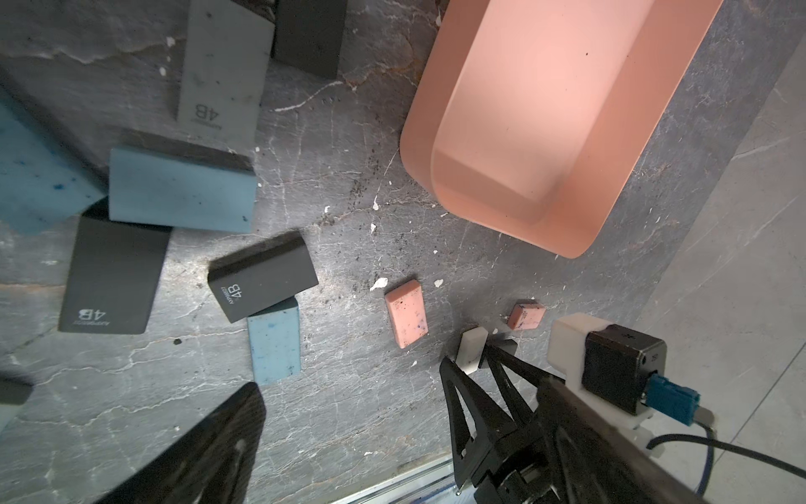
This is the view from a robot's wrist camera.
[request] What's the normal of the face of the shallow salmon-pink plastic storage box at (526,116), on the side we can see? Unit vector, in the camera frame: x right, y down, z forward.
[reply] [0.50, 0.42, -0.76]
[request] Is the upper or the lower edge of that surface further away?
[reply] lower
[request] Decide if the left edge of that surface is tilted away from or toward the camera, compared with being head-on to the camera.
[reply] toward
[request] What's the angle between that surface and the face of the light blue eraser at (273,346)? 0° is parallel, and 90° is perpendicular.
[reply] 1°
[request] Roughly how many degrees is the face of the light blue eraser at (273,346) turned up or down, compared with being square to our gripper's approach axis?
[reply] 0°
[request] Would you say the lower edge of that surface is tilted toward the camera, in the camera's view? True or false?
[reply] false
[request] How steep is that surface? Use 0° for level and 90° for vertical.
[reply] 1°
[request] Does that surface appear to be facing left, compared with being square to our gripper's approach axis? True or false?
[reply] false
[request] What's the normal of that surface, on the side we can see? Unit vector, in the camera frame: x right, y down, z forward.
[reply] [0.49, 0.42, -0.76]
